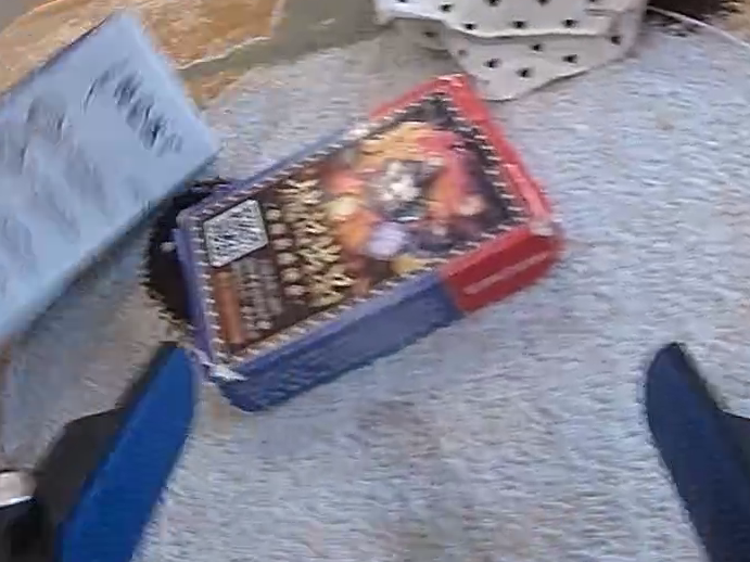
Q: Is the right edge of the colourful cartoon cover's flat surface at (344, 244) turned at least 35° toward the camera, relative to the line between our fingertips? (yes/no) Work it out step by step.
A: Normal (right, down, forward): (-0.34, -0.45, -0.82)
Line between the fingertips: (1.00, 0.01, -0.07)
Result: no
